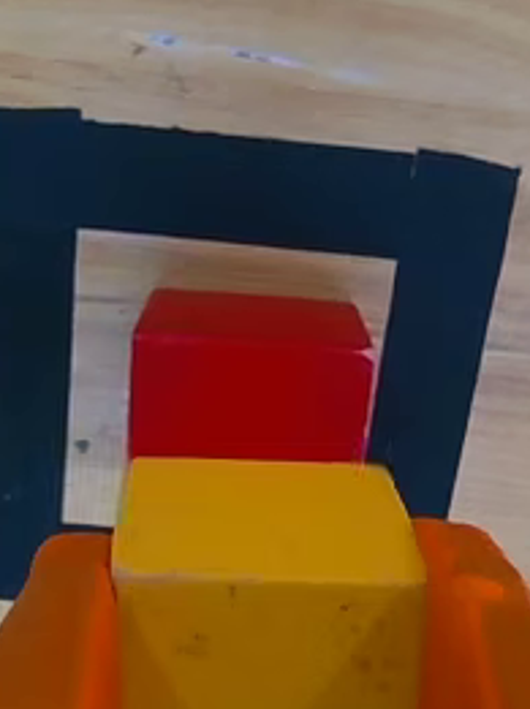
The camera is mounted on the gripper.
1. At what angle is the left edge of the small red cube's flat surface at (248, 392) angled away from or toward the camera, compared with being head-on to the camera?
Away by 2 deg.
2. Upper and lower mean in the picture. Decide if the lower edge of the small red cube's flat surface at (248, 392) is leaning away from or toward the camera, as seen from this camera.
Away.
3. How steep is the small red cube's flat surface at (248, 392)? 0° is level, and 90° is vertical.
1 deg.
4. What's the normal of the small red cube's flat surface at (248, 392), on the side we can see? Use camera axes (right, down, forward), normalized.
[-0.01, 0.26, -0.97]
